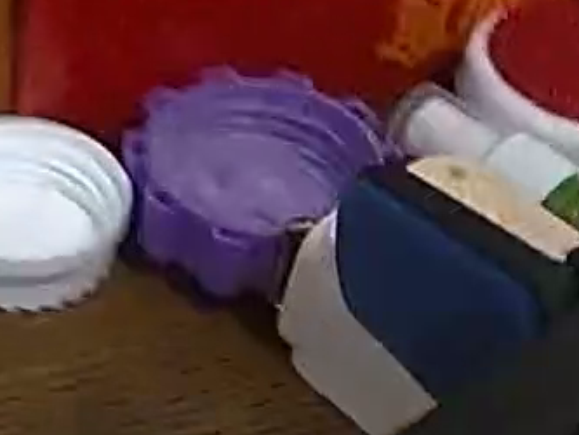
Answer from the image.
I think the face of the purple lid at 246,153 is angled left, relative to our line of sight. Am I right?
No.

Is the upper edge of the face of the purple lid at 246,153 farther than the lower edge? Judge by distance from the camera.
Yes.

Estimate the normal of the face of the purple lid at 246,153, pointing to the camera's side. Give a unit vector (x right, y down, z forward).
x=0.16, y=-0.70, z=-0.70

